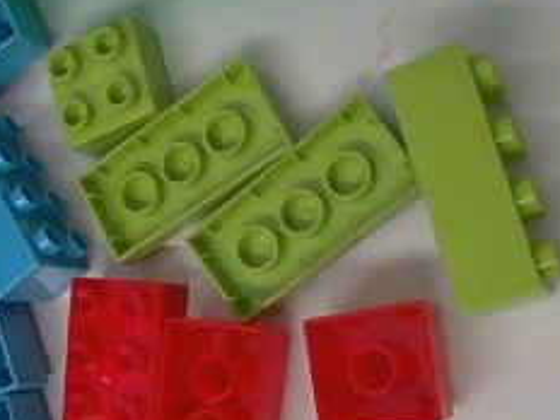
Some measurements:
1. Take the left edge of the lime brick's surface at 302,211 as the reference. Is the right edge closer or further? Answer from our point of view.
closer
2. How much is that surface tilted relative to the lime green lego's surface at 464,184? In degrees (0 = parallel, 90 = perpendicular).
3°
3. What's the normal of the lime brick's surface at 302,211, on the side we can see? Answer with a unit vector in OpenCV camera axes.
(-0.32, -0.10, -0.94)
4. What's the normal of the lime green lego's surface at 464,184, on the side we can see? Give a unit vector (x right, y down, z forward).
(-0.37, -0.10, -0.92)
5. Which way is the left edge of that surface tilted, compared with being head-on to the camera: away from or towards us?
away
